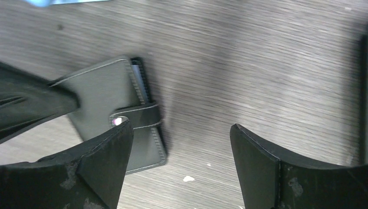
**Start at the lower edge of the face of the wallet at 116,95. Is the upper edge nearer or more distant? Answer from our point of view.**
nearer

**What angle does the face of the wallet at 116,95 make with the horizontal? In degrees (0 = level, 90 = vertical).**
10 degrees

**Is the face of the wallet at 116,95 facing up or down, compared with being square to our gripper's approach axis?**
up

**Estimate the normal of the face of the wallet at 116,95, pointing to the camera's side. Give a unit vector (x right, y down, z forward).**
(0.02, 0.31, -0.95)

